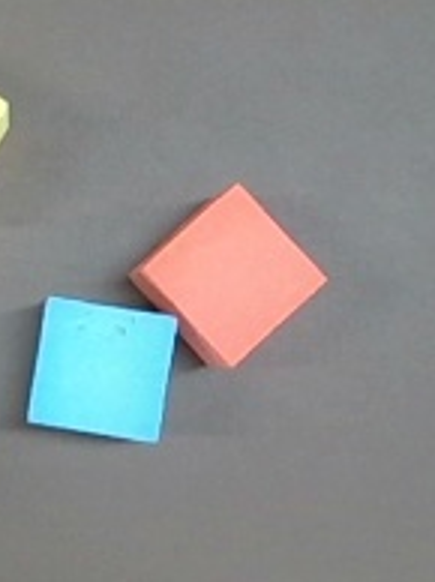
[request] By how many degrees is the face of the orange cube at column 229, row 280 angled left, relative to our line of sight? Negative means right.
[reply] -9
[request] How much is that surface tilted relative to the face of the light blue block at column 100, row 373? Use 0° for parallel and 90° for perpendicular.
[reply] 1°
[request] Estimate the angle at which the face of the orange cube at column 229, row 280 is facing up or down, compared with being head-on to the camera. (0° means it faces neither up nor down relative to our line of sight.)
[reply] 3° up
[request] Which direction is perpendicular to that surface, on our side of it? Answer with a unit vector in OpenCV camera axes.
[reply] [0.15, -0.04, -0.99]
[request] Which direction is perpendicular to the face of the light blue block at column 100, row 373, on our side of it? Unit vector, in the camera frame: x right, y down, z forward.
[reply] [0.13, -0.04, -0.99]
